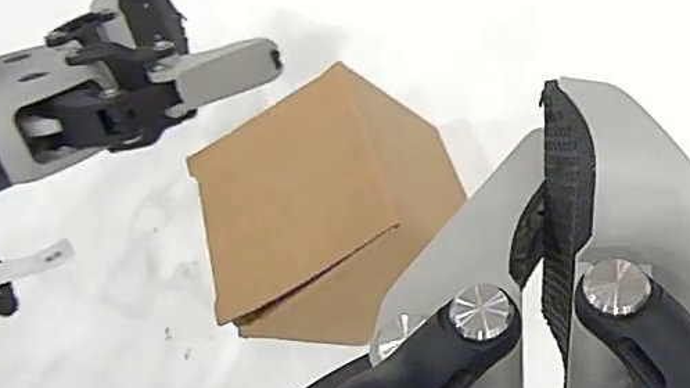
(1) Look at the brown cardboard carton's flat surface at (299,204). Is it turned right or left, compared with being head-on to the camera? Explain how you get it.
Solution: Normal (right, down, forward): x=-0.61, y=-0.26, z=-0.75
Result: left
